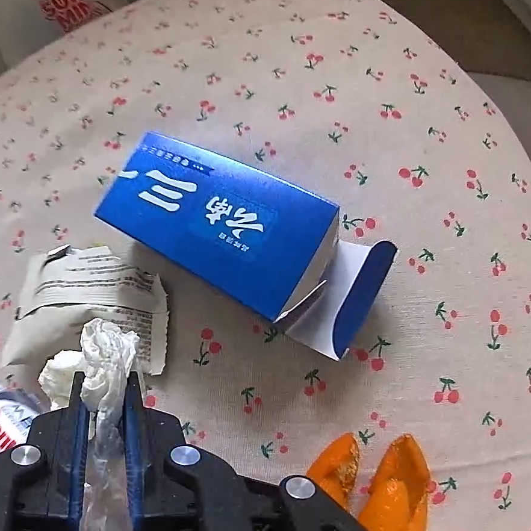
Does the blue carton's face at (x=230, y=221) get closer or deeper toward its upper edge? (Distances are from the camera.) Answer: deeper
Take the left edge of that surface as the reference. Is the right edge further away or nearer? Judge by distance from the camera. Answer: nearer
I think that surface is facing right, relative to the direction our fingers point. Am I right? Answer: no
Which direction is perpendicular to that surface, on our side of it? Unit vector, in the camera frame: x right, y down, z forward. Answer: (-0.12, -0.36, -0.92)
